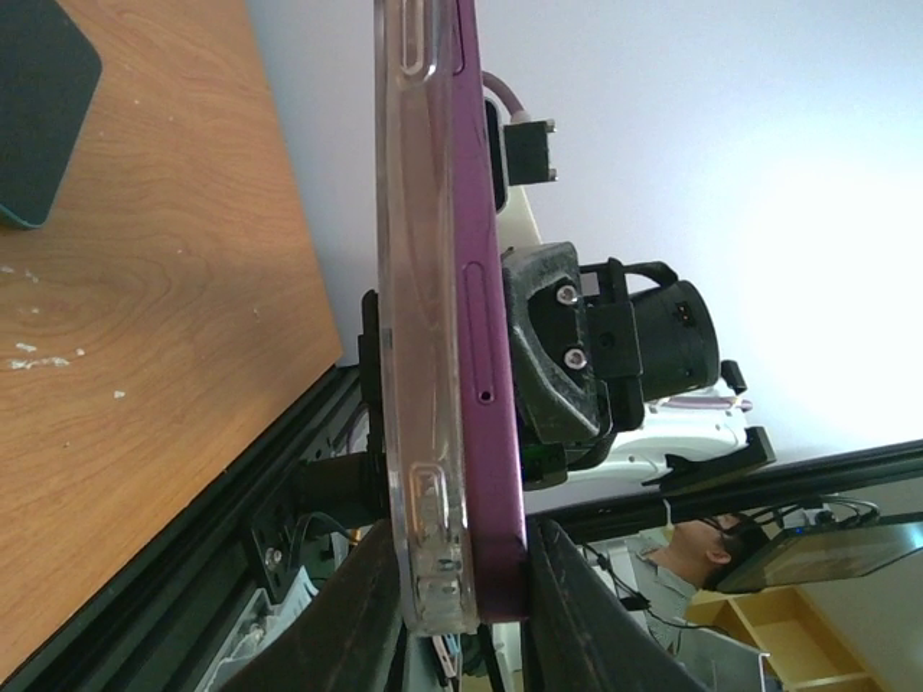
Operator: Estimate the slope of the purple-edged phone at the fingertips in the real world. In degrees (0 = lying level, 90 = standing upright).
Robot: 8 degrees
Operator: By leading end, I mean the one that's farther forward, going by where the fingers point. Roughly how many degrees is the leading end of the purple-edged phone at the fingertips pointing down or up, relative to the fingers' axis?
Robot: up by 62 degrees
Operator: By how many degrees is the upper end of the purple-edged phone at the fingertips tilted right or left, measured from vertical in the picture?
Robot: left by 4 degrees
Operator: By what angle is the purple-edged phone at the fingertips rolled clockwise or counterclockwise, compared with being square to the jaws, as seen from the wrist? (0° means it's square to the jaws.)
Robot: counterclockwise by 4 degrees
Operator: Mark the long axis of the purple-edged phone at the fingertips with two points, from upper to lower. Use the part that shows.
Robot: 460,0 and 501,621
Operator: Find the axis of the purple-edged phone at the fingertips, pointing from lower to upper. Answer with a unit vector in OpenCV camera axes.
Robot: [-0.06, -1.00, 0.05]
